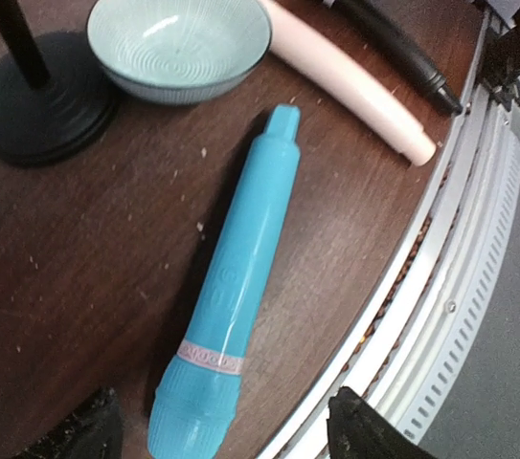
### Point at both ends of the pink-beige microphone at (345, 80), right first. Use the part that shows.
(426, 161) and (253, 10)

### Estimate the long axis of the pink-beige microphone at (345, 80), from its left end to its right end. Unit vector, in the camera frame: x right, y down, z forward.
[0.77, 0.60, 0.20]

